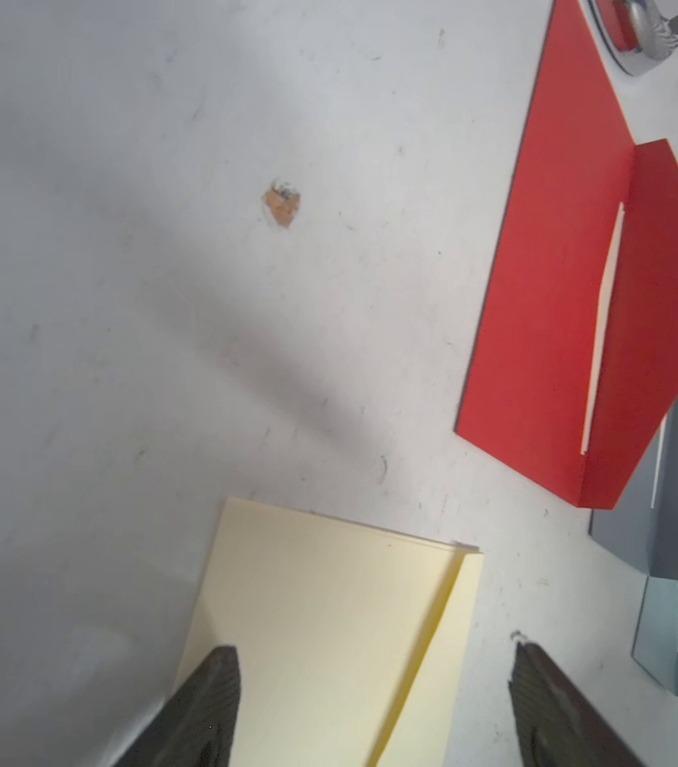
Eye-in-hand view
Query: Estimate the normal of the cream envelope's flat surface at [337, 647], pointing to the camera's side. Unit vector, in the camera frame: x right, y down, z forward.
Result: x=0.62, y=-0.04, z=-0.78
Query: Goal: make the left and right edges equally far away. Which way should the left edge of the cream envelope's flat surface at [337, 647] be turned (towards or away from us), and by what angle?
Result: turn it away from us by 42 deg
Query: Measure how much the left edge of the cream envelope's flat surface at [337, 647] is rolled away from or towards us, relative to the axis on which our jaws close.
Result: towards by 41 deg
